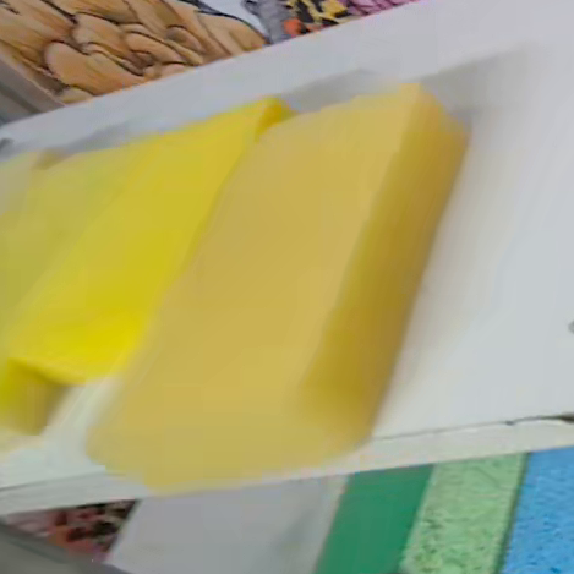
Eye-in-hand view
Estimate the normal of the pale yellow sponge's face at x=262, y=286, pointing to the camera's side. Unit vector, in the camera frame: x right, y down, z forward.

[-0.67, -0.54, -0.51]

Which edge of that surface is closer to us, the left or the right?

right

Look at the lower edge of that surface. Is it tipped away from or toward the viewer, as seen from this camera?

toward

